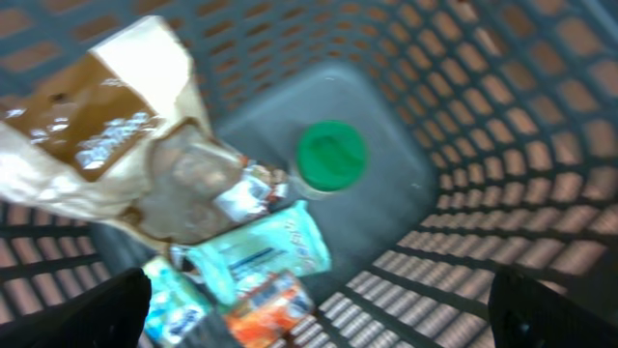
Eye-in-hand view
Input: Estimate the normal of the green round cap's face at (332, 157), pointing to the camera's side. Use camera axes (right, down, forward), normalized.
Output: (0.13, -0.10, -0.99)
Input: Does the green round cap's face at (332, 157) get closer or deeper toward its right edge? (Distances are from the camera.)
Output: Deeper.
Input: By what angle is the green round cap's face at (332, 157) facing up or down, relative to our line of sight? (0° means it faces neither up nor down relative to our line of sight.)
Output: 9° up.
